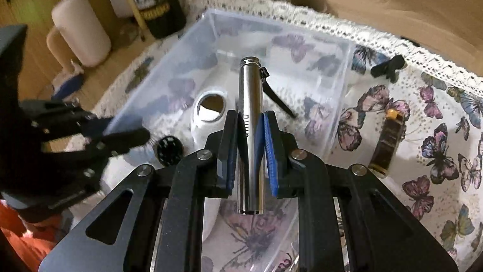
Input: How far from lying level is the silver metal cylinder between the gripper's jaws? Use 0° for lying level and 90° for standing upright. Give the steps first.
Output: Ends: upper (250,56); lower (251,214)
Axis, lower to upper (right, down, forward): [0.01, -0.98, 0.21]
Up: [-0.14, -0.36, -0.92]
Result: 9°.
